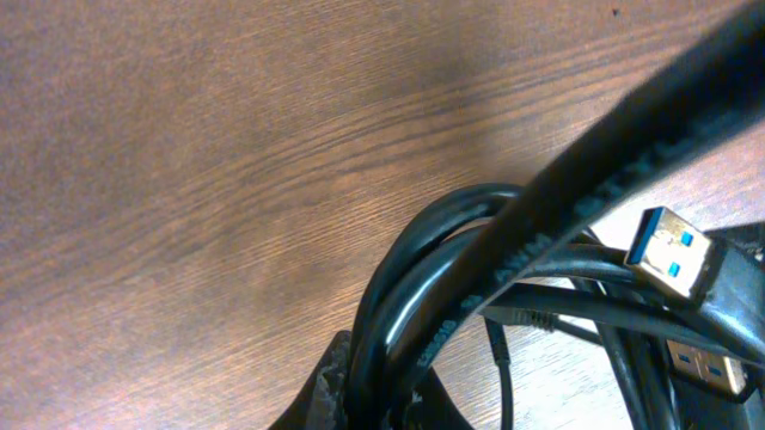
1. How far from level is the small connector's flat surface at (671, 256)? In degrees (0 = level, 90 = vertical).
25°
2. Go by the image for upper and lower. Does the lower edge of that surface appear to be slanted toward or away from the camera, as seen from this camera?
toward
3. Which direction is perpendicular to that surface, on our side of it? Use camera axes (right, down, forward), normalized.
(0.01, -0.43, -0.90)
